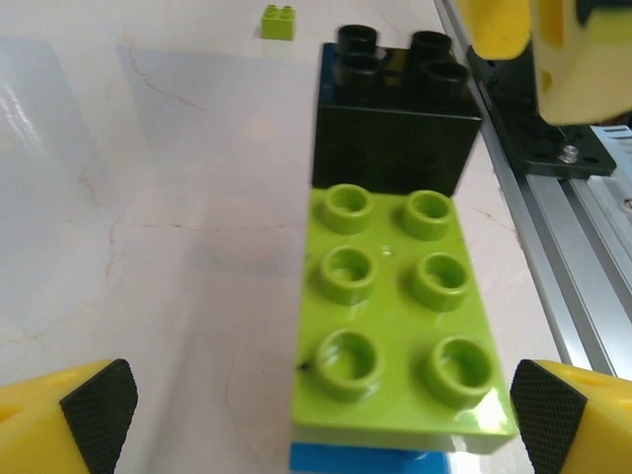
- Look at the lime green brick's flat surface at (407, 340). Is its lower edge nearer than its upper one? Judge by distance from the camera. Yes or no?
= Yes
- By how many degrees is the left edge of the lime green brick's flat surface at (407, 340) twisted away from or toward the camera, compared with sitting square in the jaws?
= 4° toward
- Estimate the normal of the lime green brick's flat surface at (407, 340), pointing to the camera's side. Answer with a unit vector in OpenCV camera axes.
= (0.05, -0.64, -0.77)
